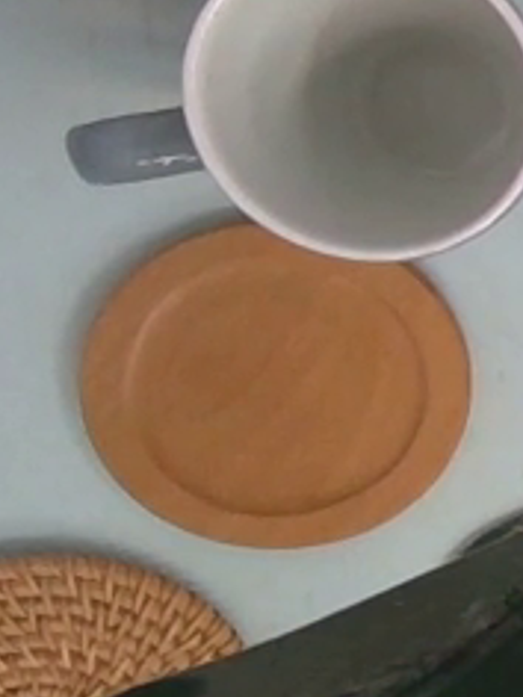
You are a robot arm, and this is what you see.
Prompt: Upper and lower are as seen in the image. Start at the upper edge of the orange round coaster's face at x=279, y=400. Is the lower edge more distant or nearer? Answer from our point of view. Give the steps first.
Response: Normal (right, down, forward): (-0.21, 0.16, -0.96)
Result: more distant

